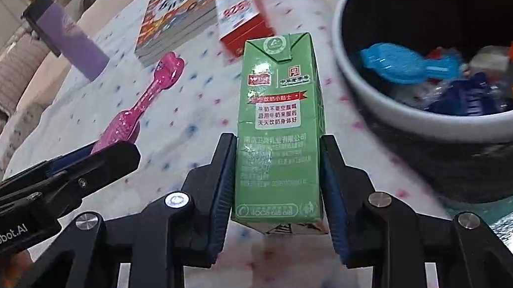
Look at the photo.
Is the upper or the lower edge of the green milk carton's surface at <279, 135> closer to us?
lower
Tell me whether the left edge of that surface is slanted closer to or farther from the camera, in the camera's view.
farther
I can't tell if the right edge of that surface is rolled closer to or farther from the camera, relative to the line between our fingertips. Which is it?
closer
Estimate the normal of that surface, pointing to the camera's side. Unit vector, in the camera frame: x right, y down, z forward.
(-0.27, -0.33, -0.91)
